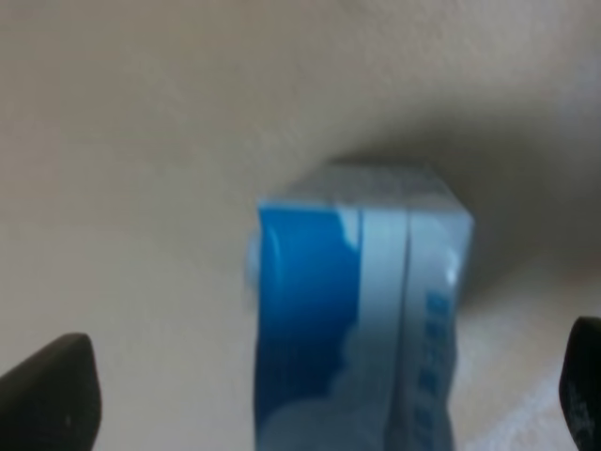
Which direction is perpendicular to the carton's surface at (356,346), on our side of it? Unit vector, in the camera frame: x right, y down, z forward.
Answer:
x=-0.09, y=0.25, z=-0.96
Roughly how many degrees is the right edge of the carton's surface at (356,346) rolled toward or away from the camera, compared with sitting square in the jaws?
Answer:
5 degrees toward.
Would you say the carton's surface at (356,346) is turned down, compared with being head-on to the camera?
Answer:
Yes.
